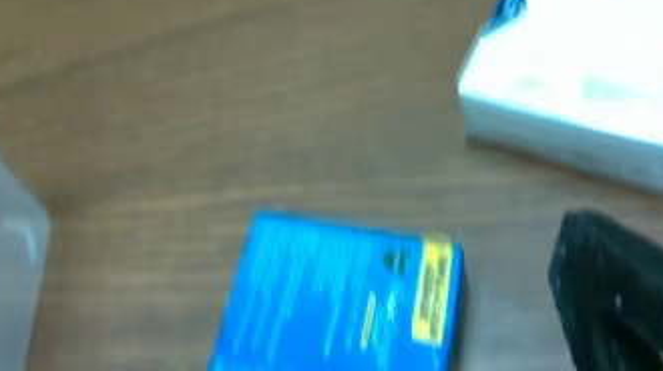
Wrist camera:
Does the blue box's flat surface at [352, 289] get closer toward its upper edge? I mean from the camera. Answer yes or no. No.
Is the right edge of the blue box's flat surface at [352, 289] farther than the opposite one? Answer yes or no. No.
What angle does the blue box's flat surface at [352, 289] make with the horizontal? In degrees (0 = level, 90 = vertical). 3°.
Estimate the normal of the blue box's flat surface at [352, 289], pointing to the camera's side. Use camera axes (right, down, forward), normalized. x=-0.20, y=-0.51, z=-0.84
